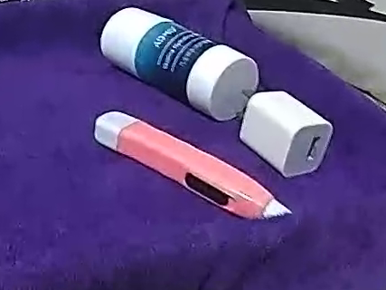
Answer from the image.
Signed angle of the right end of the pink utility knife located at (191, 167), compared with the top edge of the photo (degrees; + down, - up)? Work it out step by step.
Ends: right (283, 220); left (96, 120)
Result: 28
